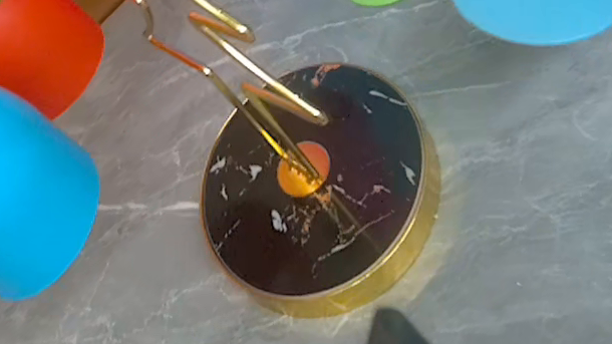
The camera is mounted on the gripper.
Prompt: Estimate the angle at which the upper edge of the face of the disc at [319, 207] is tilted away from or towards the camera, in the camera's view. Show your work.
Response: Normal (right, down, forward): x=-0.42, y=-0.47, z=-0.78
Result: Away from the camera by 28°

